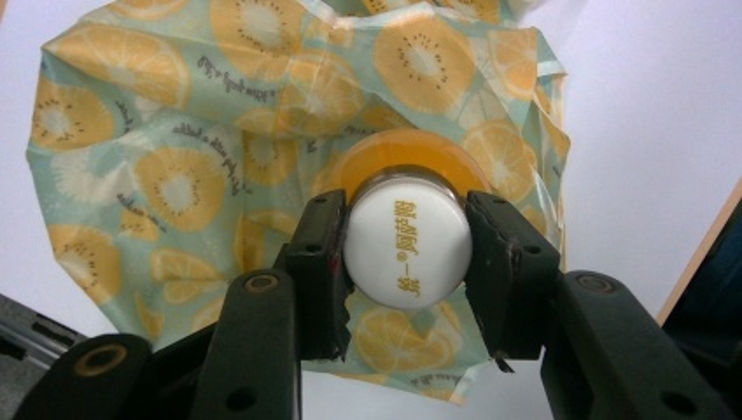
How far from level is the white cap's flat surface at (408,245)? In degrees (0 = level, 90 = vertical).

6°

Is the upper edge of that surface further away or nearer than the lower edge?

nearer

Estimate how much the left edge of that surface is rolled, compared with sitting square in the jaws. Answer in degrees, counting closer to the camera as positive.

-4

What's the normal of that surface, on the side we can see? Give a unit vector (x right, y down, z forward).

[-0.06, 0.20, -0.98]

